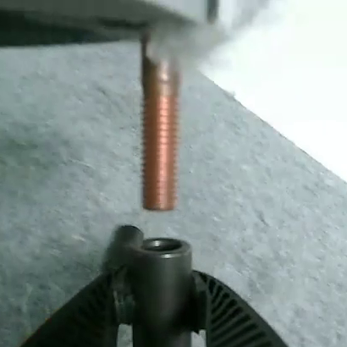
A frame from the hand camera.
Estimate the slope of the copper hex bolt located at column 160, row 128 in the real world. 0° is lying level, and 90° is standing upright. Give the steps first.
Ends: lower column 161, row 210; upper column 159, row 39
Axis, upper to lower (right, down, forward): [0.01, 1.00, 0.08]
Up: [0.37, -0.72, -0.59]
Result: 50°.

